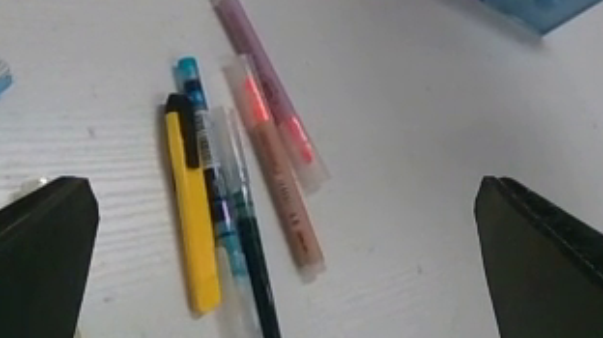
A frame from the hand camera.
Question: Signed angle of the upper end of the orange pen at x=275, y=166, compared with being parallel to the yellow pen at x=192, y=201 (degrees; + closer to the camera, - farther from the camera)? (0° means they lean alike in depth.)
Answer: 3

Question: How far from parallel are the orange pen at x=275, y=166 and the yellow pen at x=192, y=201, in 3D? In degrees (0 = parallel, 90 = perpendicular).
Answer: 10°

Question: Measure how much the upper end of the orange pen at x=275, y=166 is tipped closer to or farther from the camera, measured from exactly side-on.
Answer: farther by 14°

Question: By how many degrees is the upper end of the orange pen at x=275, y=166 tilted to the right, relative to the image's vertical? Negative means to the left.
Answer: -21

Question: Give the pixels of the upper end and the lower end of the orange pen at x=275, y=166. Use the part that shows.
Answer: x=234, y=58 and x=318, y=275

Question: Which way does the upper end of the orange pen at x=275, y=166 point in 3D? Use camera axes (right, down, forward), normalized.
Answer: (-0.36, -0.91, 0.22)

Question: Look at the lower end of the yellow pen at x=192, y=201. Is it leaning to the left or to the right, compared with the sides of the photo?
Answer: right

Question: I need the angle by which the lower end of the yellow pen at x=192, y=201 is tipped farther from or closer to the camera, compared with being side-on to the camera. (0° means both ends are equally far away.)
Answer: closer by 16°

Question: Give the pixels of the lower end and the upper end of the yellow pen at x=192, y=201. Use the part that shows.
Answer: x=209, y=312 and x=176, y=93

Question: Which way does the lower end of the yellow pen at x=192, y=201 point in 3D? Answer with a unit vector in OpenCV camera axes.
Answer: (0.19, 0.94, -0.29)

